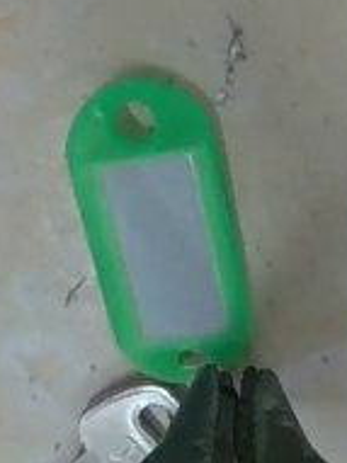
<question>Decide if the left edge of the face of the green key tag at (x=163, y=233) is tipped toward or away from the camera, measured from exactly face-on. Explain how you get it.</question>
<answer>Normal (right, down, forward): (-0.28, 0.35, -0.89)
Result: Away.</answer>
